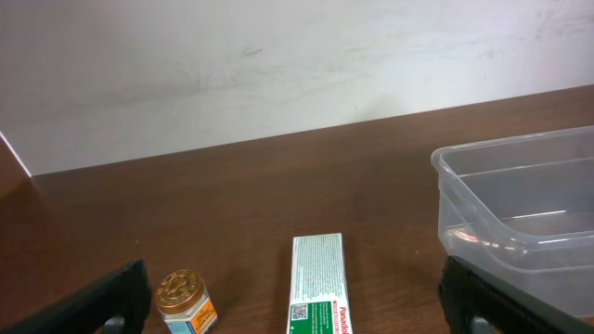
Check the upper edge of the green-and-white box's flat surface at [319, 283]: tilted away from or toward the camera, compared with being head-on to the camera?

away

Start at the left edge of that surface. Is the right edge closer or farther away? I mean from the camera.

closer

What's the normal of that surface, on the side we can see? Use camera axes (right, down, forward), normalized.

x=-0.19, y=-0.87, z=-0.45

